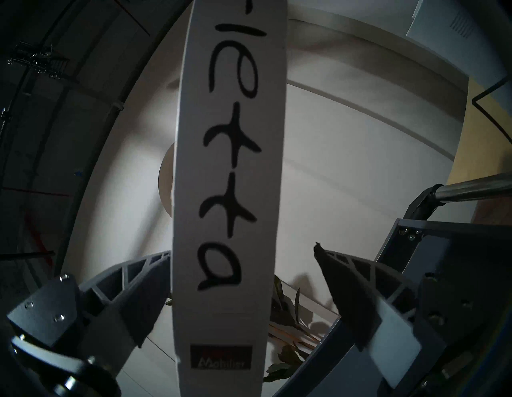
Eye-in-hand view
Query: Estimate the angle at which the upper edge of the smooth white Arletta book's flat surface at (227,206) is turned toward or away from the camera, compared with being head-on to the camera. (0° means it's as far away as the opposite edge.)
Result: 5 degrees toward
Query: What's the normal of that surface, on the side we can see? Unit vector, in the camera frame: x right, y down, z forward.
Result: x=0.11, y=0.05, z=-0.99
